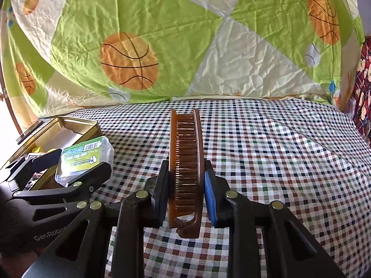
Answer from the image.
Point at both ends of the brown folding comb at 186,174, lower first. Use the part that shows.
185,238 and 186,109

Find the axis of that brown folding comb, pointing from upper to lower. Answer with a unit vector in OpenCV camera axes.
(-0.01, 0.97, -0.25)

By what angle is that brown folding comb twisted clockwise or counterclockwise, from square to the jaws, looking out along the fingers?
0°

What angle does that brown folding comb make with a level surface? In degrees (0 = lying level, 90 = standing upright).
38°

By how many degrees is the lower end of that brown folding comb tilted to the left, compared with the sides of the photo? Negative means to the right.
0

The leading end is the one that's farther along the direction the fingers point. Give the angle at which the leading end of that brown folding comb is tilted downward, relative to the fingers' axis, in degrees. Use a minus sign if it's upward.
-56

